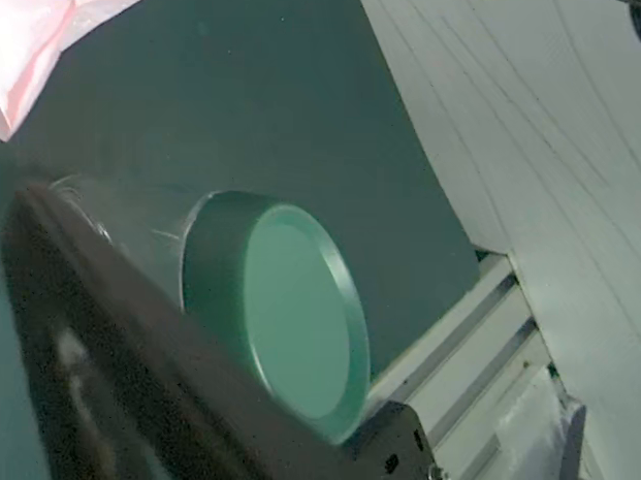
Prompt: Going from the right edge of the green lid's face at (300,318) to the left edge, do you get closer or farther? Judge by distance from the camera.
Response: Closer

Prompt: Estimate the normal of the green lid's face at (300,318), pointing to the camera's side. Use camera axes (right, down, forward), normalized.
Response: (0.87, -0.02, -0.49)

